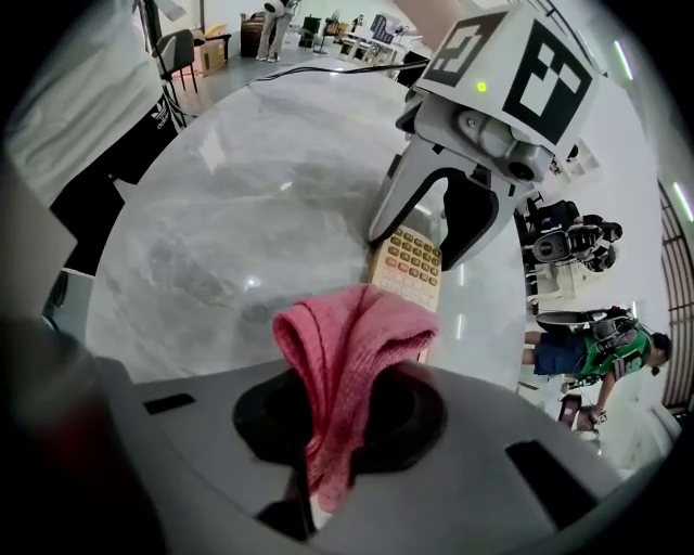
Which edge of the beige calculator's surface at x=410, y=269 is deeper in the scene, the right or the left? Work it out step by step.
Normal (right, down, forward): (0.30, -0.18, -0.94)
Result: the right edge
